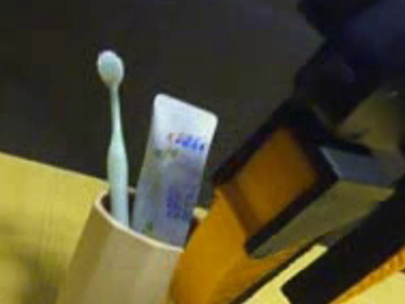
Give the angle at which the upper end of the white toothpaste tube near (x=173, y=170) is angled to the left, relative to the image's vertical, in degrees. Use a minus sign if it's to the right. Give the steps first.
Ends: upper (x=189, y=99); lower (x=155, y=240)
Result: -13
